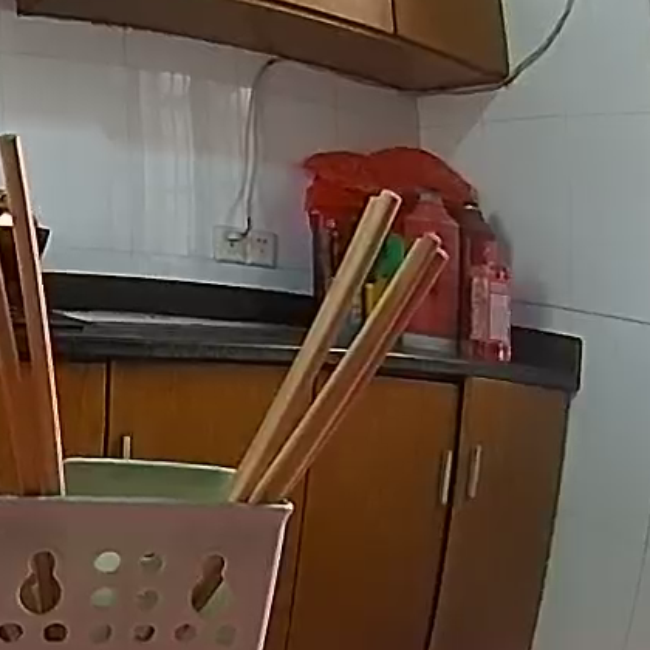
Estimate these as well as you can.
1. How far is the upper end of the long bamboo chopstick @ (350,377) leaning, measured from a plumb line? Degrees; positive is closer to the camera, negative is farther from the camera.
-2
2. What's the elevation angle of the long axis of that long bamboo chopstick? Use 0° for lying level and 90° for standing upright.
61°
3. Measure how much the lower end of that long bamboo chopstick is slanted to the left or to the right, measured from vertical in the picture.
to the left by 34°
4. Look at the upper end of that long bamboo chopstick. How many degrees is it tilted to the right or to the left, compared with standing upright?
to the right by 29°
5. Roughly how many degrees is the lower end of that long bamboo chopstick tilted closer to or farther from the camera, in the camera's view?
farther from the camera by 1°
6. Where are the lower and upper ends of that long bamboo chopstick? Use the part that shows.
(256,513) and (438,239)
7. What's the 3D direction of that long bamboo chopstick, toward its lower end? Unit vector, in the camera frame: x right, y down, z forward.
[-0.57, 0.82, 0.00]
